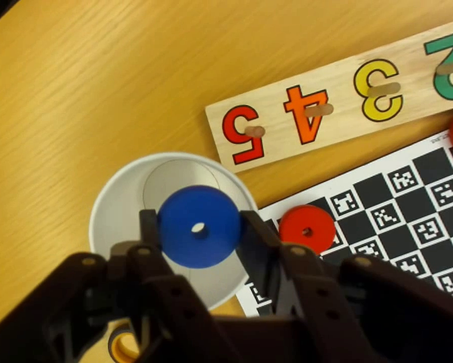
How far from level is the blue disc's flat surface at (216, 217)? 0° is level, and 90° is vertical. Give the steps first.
Normal (right, down, forward): [0.17, 0.14, -0.98]
Up: [0.05, 0.16, -0.99]
Result: 7 deg.

